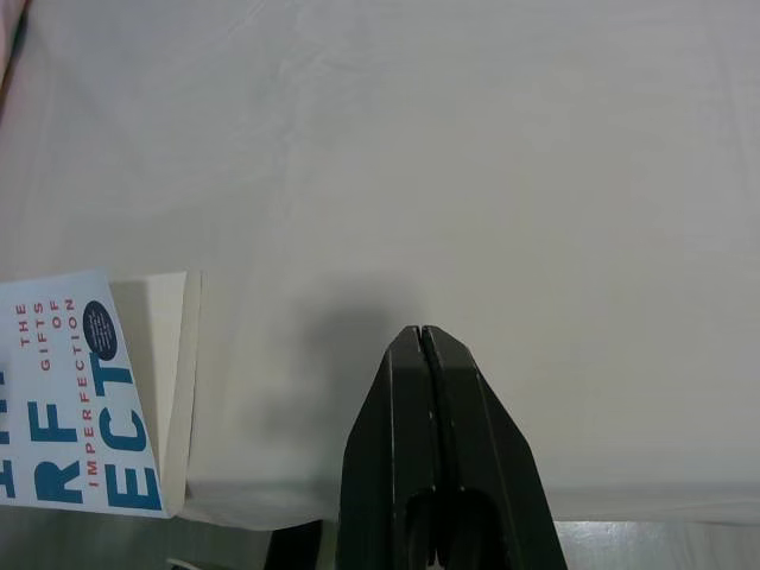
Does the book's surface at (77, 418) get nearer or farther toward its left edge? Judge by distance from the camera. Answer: farther
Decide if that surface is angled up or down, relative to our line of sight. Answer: down
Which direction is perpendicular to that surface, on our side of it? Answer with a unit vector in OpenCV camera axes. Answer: (-0.35, 0.08, -0.93)
